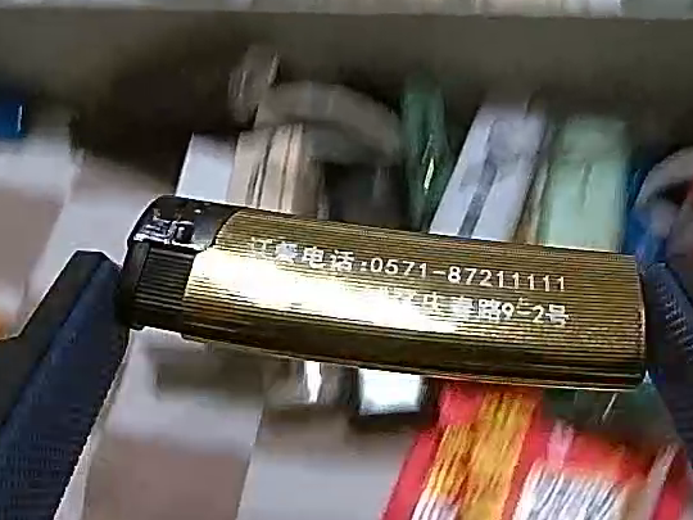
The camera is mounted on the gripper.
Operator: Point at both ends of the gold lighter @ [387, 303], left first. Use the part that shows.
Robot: [124, 249] and [653, 337]
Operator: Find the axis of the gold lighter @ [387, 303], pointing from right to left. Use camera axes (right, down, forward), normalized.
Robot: x=-0.98, y=-0.17, z=0.08
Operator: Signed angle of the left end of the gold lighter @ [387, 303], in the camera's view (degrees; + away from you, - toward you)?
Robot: 1
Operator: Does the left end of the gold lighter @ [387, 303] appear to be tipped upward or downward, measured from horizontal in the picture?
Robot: up
